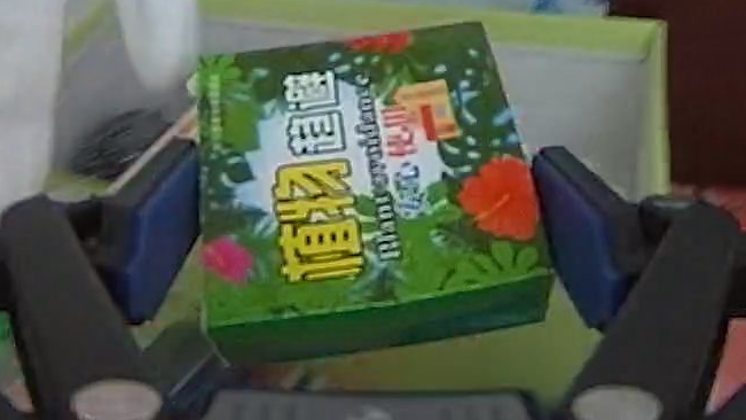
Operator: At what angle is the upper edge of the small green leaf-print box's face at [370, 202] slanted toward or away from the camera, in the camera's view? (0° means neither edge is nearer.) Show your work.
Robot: Normal (right, down, forward): (-0.05, -0.43, -0.90)
Result: away by 26 degrees
